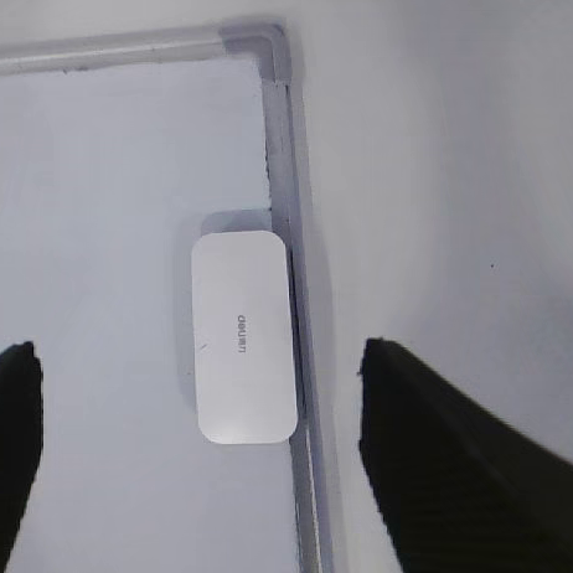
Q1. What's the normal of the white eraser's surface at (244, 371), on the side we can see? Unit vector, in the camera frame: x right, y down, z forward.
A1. x=0.02, y=-0.11, z=-0.99

